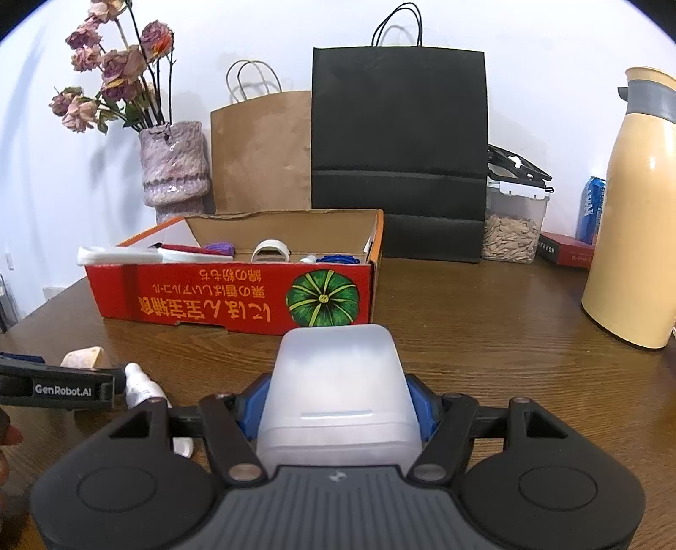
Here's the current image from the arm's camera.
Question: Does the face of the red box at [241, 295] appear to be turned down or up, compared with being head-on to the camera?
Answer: Down.

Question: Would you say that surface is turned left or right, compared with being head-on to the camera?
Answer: Left.

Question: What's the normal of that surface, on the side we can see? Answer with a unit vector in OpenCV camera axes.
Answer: [-0.15, 0.43, -0.89]

